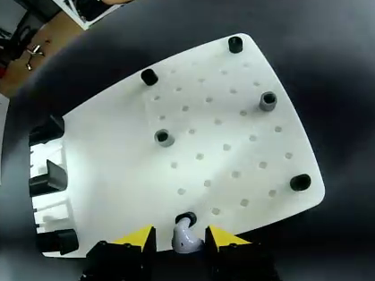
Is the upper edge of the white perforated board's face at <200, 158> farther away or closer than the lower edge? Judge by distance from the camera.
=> farther away
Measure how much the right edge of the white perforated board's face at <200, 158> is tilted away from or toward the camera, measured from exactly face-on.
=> toward by 12 deg
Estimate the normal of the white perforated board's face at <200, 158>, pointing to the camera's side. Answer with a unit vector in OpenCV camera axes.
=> (-0.26, -0.27, -0.93)
